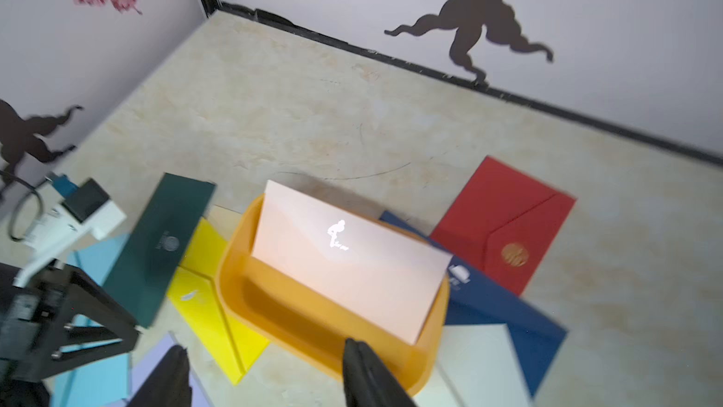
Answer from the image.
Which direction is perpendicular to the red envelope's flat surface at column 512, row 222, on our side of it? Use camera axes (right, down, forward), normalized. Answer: (0.05, -0.46, -0.89)
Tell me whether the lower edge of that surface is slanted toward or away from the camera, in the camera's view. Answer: toward
